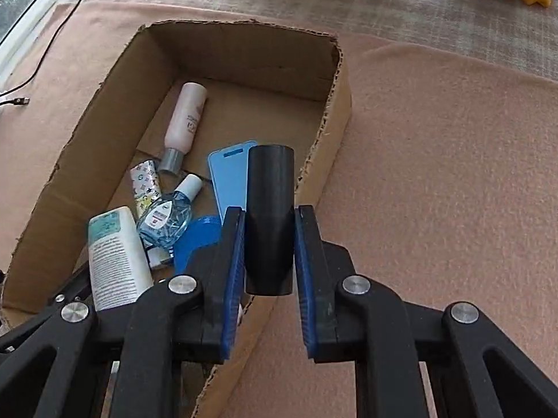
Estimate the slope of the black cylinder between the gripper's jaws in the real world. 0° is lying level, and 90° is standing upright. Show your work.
Ends: upper (276, 145); lower (266, 295)
Axis, lower to upper (right, down, forward): x=0.06, y=-1.00, z=0.05
Up: x=-0.27, y=-0.28, z=-0.92
Result: 13°.
